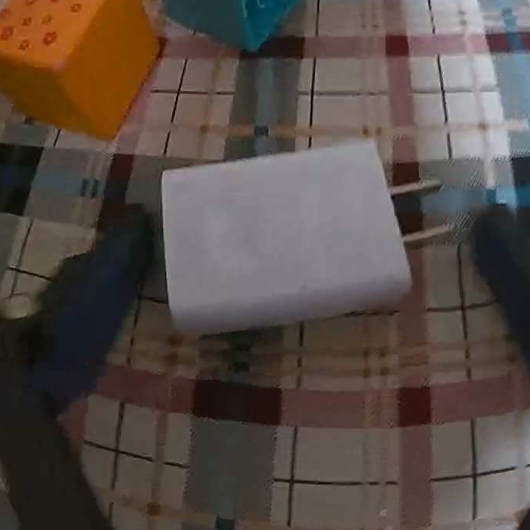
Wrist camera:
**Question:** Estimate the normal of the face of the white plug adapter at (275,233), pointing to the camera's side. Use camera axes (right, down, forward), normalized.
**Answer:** x=-0.11, y=-0.27, z=-0.96

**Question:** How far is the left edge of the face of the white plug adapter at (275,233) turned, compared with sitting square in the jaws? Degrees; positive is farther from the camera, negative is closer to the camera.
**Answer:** 2

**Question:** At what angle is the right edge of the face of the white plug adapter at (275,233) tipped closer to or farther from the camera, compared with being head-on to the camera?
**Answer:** 6 degrees closer

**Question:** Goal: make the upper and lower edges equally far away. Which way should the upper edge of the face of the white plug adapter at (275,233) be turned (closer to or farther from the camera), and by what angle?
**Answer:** Turn it 20 degrees closer to the camera

